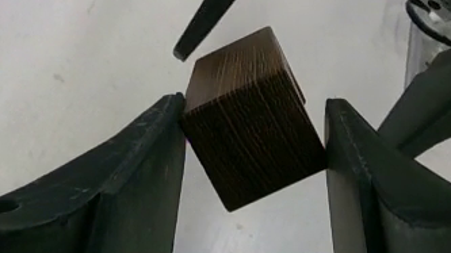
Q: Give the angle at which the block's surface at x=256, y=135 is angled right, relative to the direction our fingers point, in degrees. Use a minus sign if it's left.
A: 5
